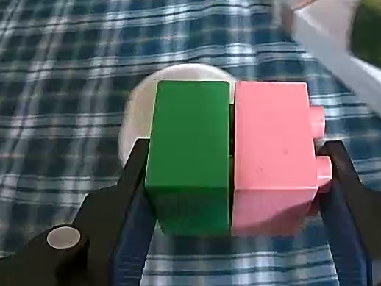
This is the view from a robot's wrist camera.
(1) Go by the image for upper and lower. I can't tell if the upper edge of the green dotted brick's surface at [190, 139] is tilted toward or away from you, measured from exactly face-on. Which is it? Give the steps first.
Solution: Normal (right, down, forward): x=-0.13, y=-0.53, z=-0.84
Result: Away from me
